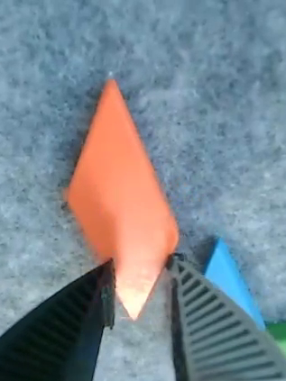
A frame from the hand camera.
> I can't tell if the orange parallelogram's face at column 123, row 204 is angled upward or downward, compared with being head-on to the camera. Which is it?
Downward
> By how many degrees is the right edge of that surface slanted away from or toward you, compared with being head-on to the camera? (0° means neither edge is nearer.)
6° toward me
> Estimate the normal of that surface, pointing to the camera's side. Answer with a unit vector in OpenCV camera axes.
(-0.06, 0.40, -0.92)
